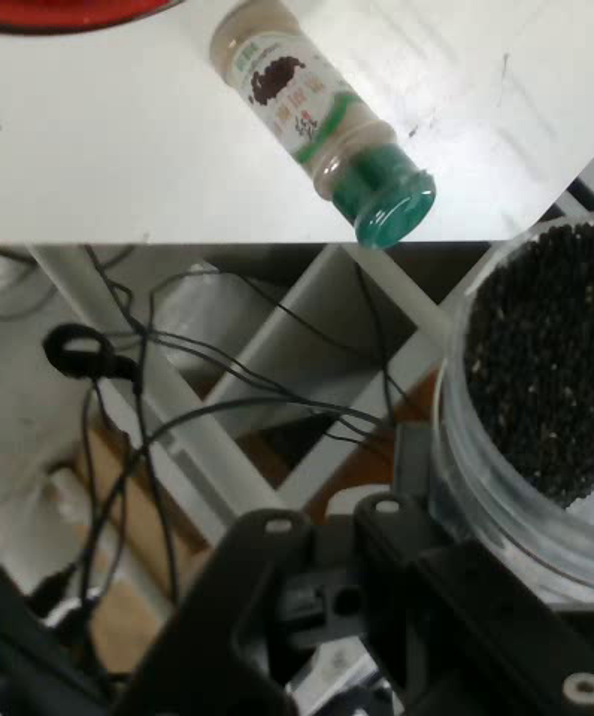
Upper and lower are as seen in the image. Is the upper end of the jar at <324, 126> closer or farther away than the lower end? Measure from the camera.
Farther away
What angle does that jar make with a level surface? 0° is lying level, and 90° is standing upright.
88°
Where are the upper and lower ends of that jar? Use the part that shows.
<226, 16> and <414, 227>
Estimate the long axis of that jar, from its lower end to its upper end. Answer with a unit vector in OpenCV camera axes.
x=-0.59, y=-0.74, z=0.32
